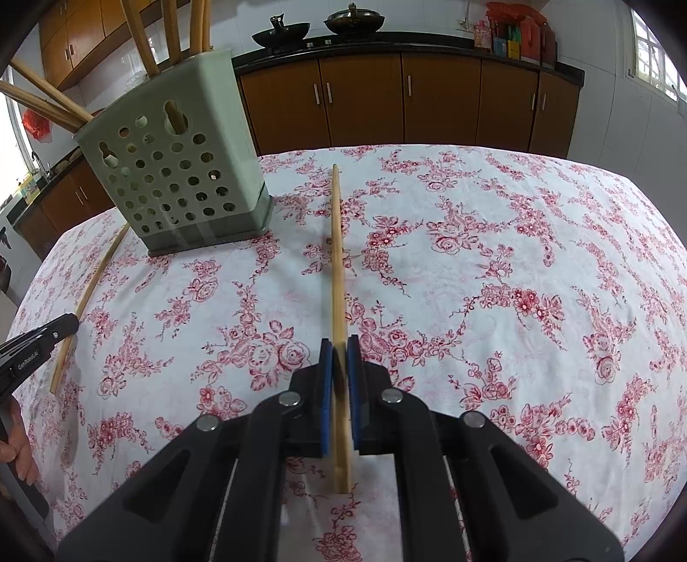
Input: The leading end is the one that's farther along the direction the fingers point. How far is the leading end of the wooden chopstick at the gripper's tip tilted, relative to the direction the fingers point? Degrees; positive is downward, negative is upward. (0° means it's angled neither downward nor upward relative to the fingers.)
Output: -36
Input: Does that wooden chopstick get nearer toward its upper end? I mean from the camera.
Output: no
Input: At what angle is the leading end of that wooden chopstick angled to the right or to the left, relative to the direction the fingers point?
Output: 2 degrees left
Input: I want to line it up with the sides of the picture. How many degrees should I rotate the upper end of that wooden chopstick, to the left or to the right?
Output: turn it 1 degree right
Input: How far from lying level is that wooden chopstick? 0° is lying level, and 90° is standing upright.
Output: 1 degree
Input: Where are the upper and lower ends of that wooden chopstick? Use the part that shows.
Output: 335,164 and 343,493
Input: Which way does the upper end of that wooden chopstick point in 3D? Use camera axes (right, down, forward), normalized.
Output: [-0.03, -0.77, 0.63]
